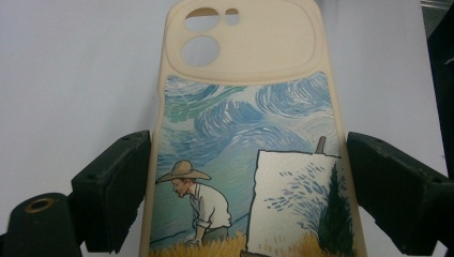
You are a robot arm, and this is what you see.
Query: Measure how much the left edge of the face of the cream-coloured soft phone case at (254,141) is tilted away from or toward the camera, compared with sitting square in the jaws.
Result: Away from the camera by 1 degree.
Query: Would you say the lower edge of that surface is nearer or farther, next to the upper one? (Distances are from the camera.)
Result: Nearer.
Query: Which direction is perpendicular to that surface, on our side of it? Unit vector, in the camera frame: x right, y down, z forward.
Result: [-0.02, -0.38, -0.92]
